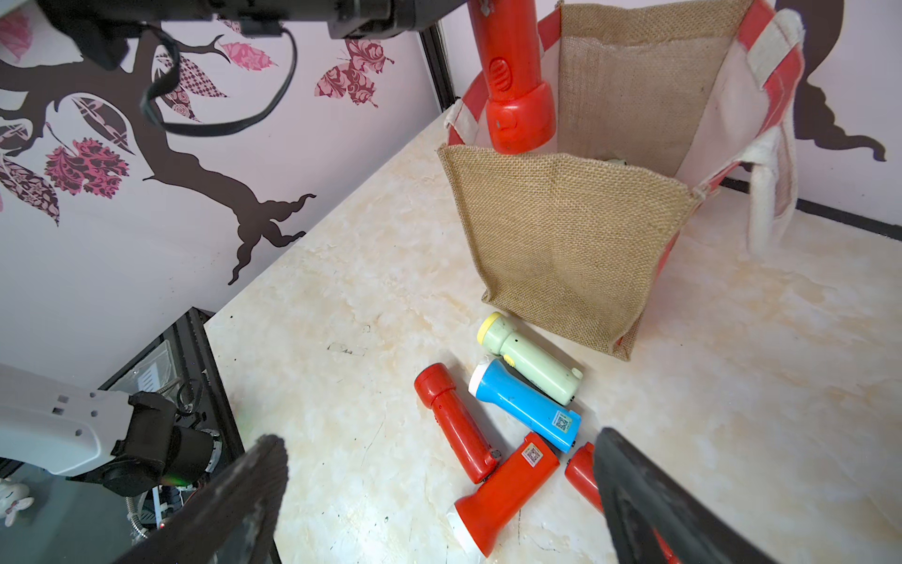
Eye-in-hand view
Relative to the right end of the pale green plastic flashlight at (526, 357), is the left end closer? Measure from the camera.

No

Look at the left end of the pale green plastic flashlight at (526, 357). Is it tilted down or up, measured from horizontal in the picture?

Up

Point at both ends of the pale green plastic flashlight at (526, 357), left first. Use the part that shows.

(482, 323) and (574, 396)

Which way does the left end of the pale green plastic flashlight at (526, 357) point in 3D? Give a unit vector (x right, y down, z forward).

x=-0.73, y=-0.52, z=0.44

